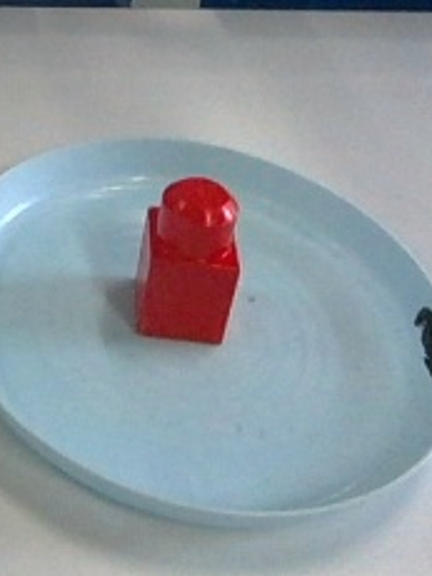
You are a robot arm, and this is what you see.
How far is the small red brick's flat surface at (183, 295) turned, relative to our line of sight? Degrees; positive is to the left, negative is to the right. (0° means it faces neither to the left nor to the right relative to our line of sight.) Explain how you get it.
Normal (right, down, forward): (0.04, 0.65, -0.76)
Result: -1

